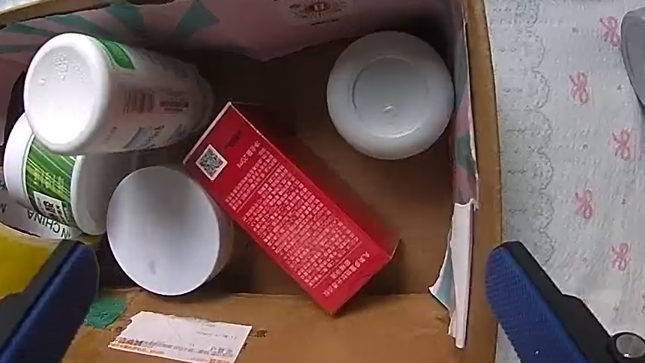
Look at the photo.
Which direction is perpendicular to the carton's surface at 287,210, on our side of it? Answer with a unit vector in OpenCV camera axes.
(-0.24, 0.13, -0.96)

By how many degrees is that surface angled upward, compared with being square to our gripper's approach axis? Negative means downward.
15

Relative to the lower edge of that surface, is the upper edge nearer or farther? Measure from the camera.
Nearer

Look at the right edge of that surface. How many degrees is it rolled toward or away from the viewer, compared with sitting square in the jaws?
Toward by 18 degrees

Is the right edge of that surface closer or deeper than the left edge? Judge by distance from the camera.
Closer

